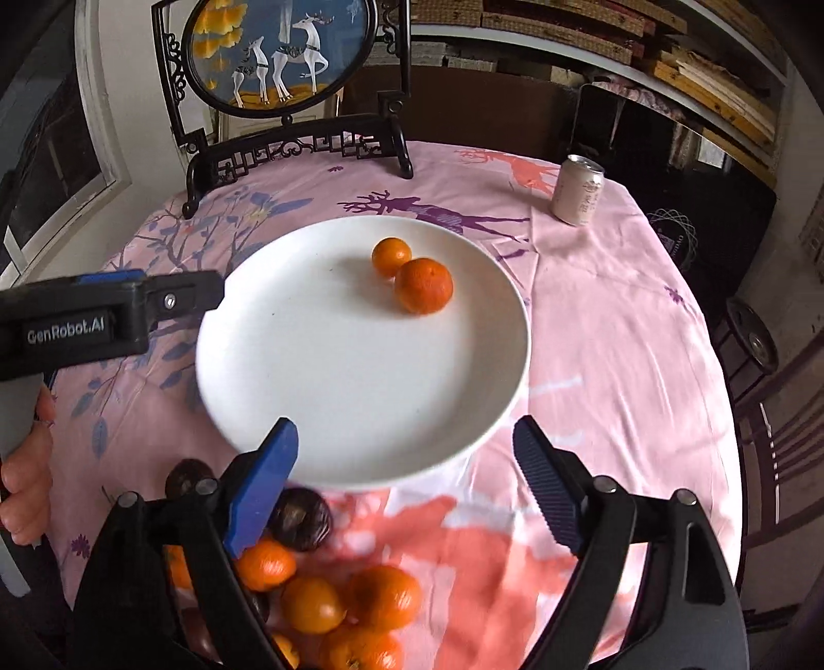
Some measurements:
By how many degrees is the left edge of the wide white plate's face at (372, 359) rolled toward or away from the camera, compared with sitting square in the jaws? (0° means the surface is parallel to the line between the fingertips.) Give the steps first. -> Normal (right, down, forward): [0.01, -0.60, -0.80]
Line between the fingertips: [1.00, 0.00, 0.02]
Result: 0 degrees
